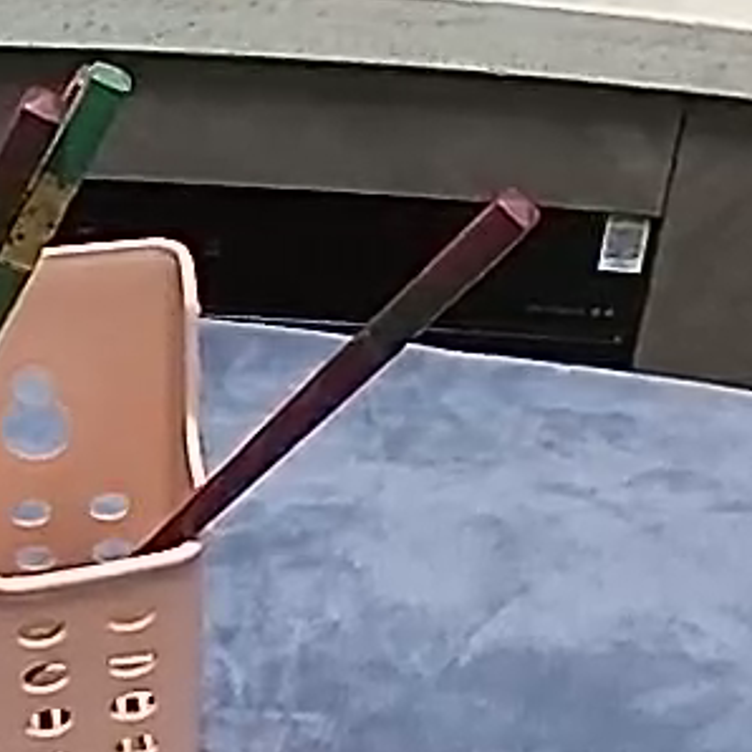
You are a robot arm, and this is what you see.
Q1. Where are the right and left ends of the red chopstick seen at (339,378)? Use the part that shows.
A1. (530,199) and (148,557)

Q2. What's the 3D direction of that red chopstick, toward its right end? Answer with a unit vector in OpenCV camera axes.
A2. (0.58, -0.53, -0.63)

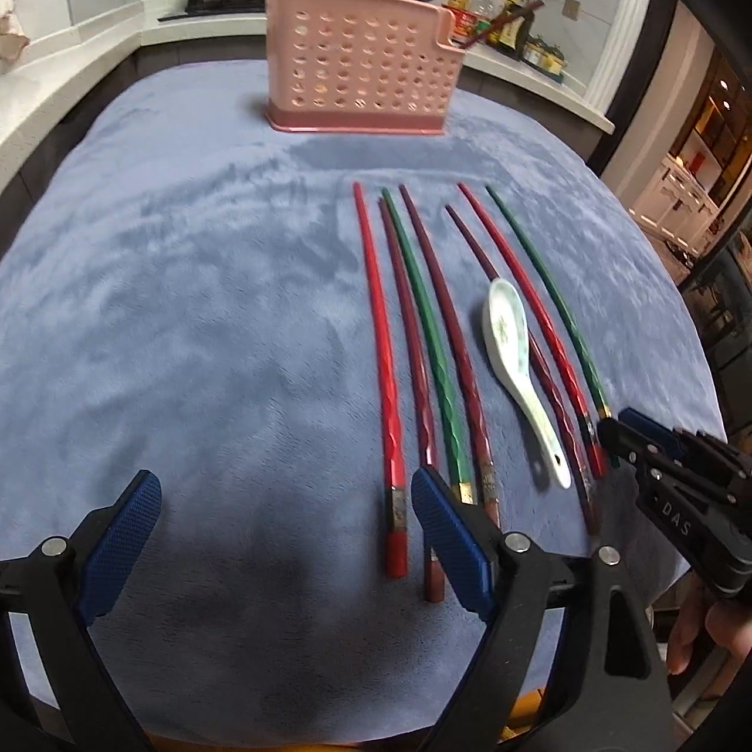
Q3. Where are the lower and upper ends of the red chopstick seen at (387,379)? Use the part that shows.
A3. (396,577) and (355,182)

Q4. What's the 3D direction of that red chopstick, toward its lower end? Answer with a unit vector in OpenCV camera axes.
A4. (0.09, 0.91, -0.41)

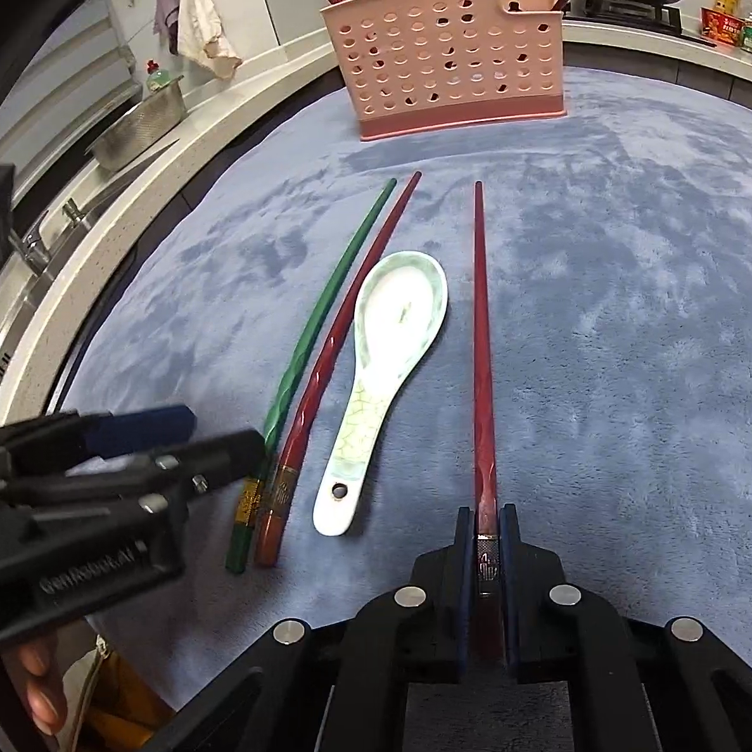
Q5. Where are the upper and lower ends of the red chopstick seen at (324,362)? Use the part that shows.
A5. (419,171) and (262,566)

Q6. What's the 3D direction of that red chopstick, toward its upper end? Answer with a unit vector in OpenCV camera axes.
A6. (0.28, -0.85, 0.44)

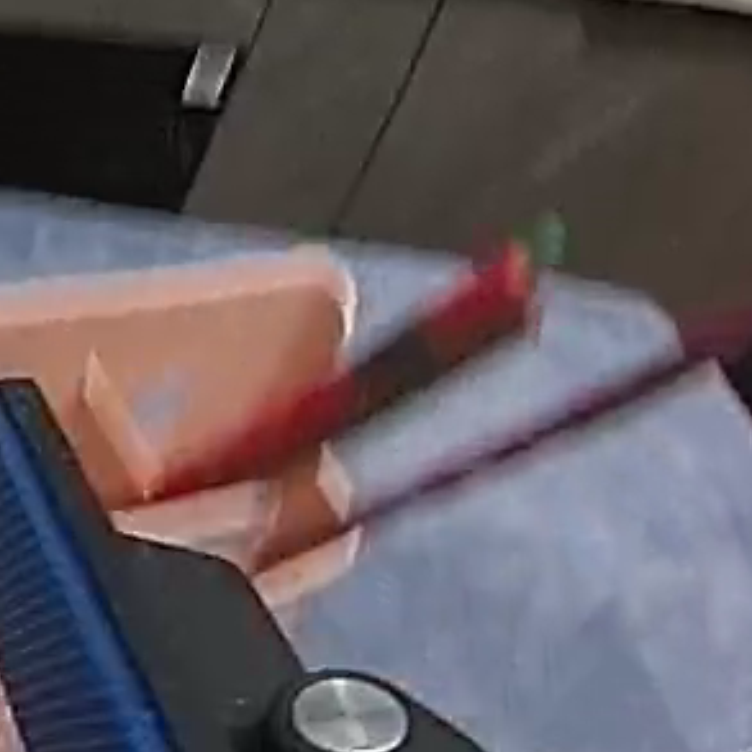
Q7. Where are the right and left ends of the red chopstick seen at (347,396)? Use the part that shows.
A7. (543,280) and (145,503)

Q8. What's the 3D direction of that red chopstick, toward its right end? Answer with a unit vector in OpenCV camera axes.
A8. (0.81, -0.43, -0.40)

